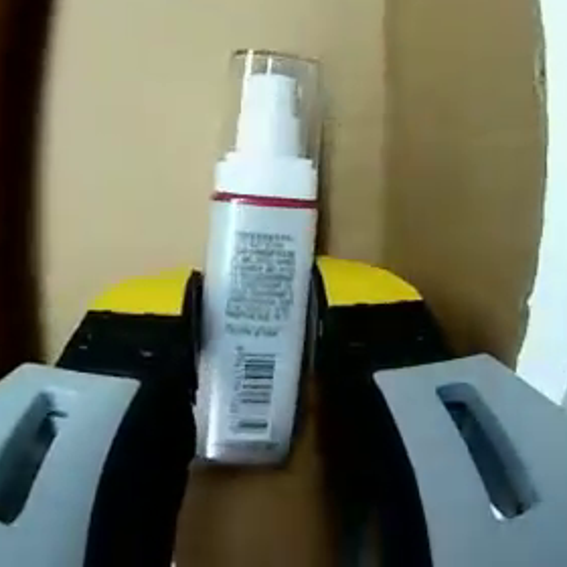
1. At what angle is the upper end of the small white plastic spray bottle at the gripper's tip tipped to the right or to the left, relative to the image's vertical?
5° right
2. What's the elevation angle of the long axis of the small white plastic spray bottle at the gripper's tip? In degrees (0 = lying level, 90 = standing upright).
13°
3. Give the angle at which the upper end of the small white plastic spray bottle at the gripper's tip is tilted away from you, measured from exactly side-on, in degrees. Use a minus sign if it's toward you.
-5
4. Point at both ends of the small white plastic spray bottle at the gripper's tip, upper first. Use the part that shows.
(277, 55) and (240, 467)
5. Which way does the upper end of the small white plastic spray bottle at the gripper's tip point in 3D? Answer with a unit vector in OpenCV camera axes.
x=0.08, y=-0.99, z=-0.11
